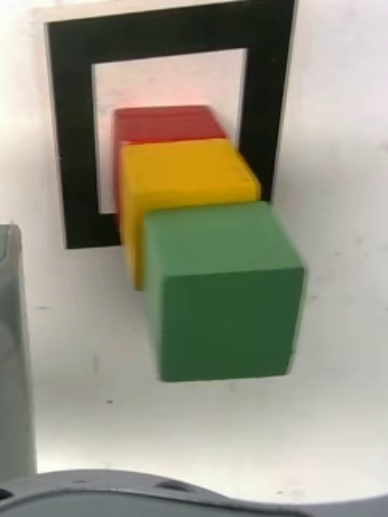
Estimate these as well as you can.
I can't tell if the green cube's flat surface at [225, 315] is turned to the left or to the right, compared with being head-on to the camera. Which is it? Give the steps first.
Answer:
Normal (right, down, forward): (0.19, 0.52, -0.83)
Result: To the right.
